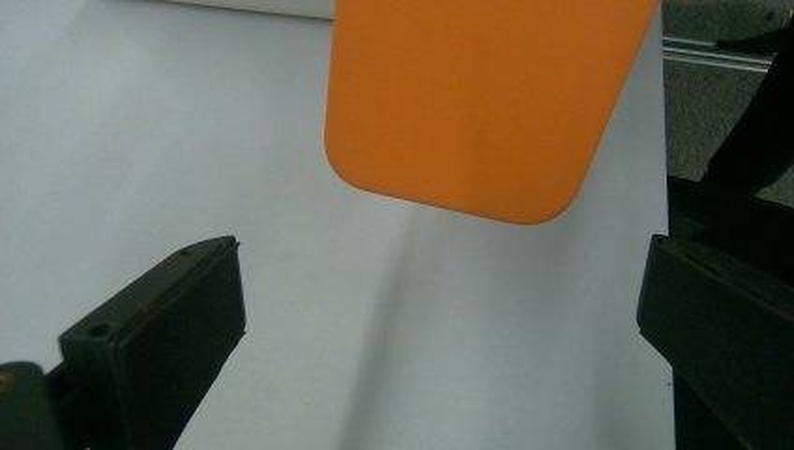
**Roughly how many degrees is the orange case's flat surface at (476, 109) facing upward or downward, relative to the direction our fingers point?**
Down by 8°.

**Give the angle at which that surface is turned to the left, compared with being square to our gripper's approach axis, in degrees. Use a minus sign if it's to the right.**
8

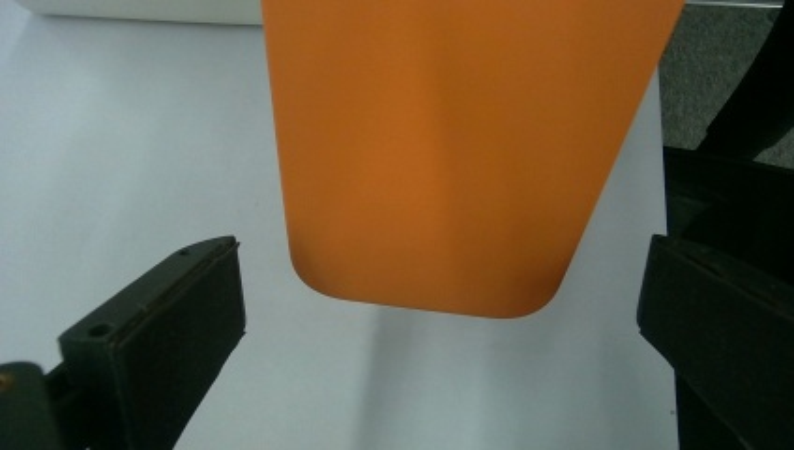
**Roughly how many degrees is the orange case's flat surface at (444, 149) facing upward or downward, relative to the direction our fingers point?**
Down by 19°.

